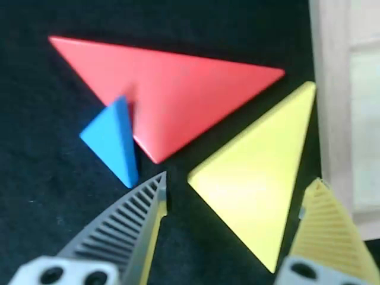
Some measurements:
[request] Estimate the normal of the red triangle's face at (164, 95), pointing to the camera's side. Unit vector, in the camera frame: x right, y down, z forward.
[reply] [-0.04, 0.28, -0.96]
